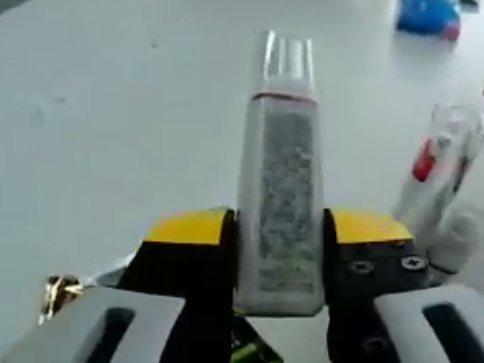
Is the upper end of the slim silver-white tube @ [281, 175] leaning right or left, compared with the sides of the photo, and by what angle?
2 deg right
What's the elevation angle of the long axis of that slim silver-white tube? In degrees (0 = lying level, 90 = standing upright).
12 deg
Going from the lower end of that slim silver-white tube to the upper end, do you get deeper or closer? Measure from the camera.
Deeper
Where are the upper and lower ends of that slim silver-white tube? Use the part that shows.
[285, 32] and [275, 317]
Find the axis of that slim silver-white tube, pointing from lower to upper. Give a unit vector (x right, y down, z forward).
x=0.09, y=-0.90, z=0.43
